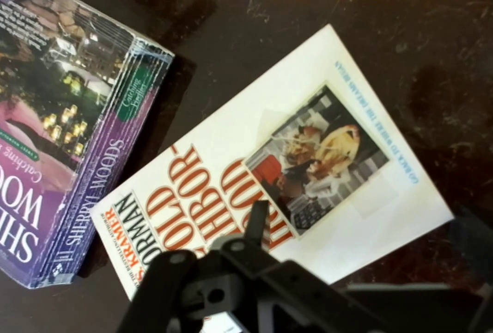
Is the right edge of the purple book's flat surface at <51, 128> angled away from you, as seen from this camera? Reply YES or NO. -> NO
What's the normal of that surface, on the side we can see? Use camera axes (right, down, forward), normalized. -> x=-0.40, y=0.00, z=-0.92
